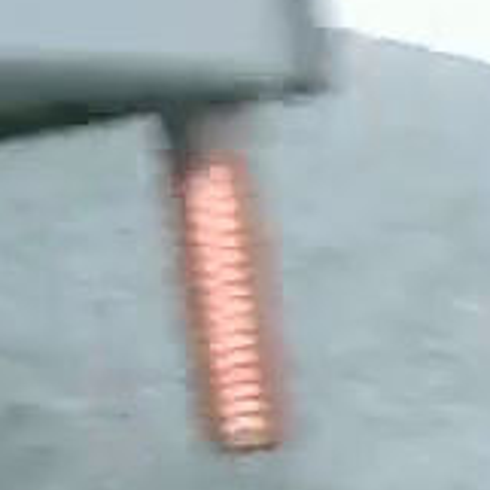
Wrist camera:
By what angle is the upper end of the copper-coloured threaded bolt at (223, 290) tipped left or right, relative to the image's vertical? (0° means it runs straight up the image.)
8 deg left.
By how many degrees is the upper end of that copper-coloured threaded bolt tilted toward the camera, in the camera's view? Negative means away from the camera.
-6
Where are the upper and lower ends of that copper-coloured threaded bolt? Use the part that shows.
(200, 121) and (244, 451)
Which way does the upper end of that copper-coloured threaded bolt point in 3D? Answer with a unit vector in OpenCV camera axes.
(-0.10, -0.99, 0.13)
